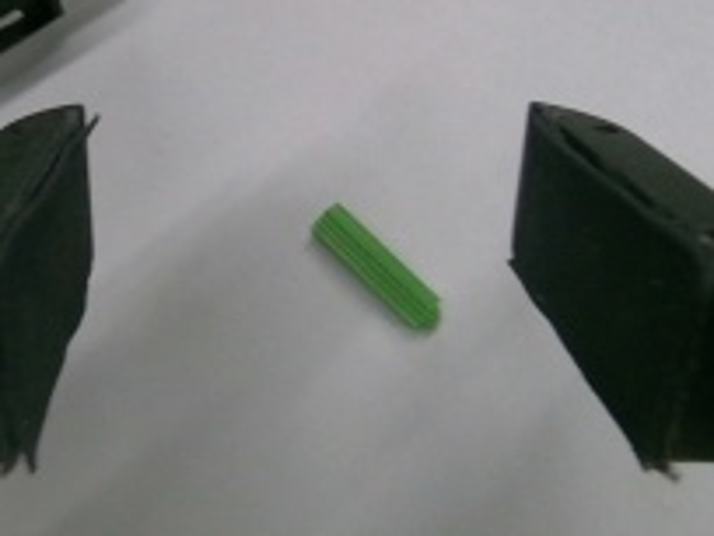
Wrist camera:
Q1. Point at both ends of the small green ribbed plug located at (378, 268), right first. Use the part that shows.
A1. (436, 322) and (323, 216)

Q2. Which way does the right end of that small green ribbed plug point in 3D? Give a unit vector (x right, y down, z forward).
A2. x=0.72, y=0.69, z=-0.09

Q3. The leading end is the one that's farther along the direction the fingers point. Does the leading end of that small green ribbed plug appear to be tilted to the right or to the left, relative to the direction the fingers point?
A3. left

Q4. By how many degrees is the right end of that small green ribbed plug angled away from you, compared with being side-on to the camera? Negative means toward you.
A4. -4

